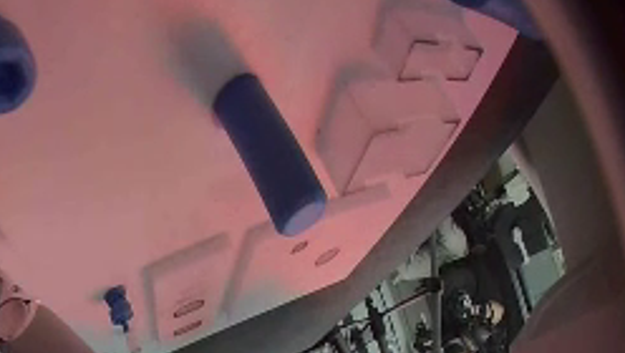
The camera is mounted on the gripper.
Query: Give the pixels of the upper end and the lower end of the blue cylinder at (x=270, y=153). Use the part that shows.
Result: (x=226, y=85) and (x=308, y=225)
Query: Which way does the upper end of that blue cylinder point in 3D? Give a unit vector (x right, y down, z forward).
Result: x=-0.53, y=-0.78, z=0.34
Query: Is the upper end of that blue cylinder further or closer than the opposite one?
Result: Further
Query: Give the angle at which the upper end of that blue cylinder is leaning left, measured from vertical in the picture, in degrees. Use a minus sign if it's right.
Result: 31
